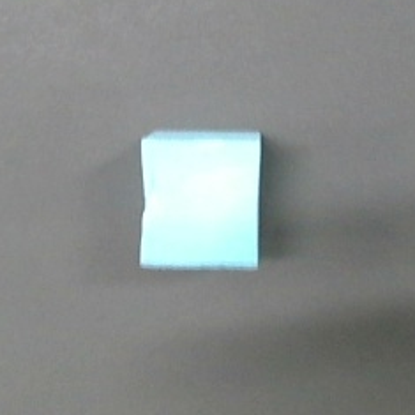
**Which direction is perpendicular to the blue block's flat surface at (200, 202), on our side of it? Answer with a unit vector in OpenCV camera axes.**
(-0.05, 0.01, -1.00)

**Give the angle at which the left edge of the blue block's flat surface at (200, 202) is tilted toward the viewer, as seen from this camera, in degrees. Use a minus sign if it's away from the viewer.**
-3

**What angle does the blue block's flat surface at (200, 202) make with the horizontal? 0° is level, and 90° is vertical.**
10°

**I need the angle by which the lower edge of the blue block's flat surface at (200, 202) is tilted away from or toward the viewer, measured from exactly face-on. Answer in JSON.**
{"direction": "none", "degrees": 0}

